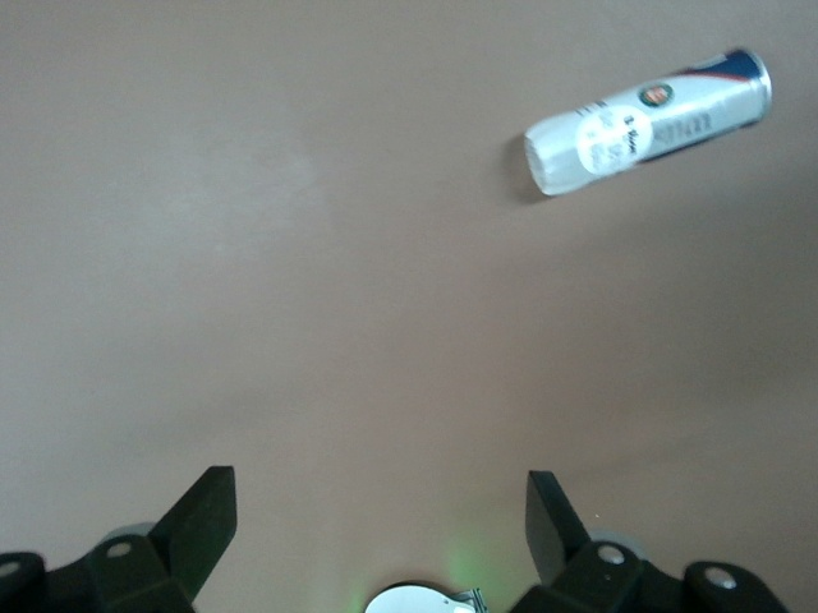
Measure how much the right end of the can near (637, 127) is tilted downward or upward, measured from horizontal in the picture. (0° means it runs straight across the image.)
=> upward by 20 degrees
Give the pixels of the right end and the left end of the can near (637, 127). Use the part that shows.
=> (769, 77) and (530, 167)
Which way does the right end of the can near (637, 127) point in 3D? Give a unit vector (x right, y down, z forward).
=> [0.94, -0.33, -0.12]
